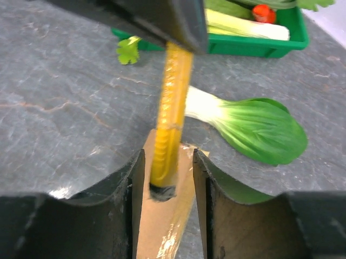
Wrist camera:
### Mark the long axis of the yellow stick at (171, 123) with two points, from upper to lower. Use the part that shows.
(183, 44) and (159, 200)

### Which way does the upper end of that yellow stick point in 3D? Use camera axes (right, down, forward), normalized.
(0.15, -0.97, -0.21)

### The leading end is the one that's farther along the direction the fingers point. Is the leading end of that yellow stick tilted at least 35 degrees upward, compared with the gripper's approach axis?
Yep.

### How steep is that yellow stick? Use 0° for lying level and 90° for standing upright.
29 degrees.

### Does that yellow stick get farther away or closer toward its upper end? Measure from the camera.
Closer.

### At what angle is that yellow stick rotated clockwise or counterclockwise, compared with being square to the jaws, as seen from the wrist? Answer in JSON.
{"direction": "CW", "degrees": 11}

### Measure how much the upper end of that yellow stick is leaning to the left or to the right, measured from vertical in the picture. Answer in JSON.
{"direction": "right", "degrees": 9}

